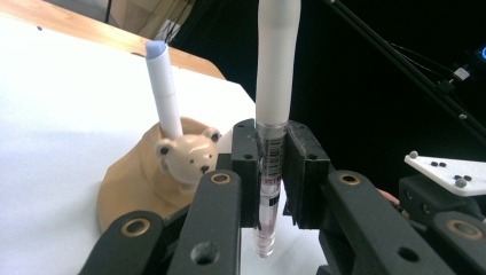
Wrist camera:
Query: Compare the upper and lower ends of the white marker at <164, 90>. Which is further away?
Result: lower
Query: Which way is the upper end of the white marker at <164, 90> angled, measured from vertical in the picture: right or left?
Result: left
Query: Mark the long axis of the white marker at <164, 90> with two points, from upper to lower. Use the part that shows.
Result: <155, 40> and <173, 137>
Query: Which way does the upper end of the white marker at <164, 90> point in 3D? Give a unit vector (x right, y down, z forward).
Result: (-0.01, -0.85, -0.53)
